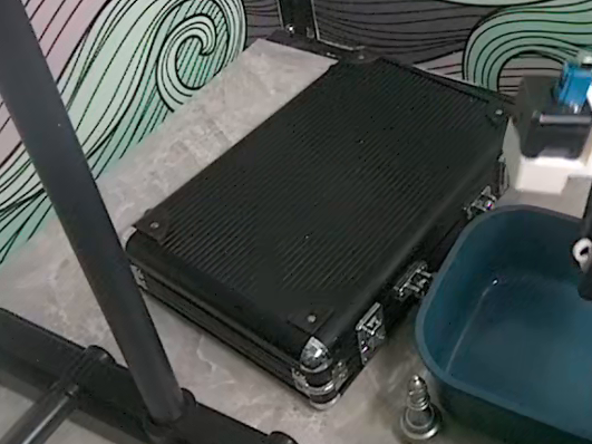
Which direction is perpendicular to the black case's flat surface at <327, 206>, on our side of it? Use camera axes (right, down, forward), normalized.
(-0.16, -0.70, -0.70)

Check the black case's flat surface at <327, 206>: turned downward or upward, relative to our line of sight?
Upward.

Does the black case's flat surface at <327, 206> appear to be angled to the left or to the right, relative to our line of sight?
To the left.

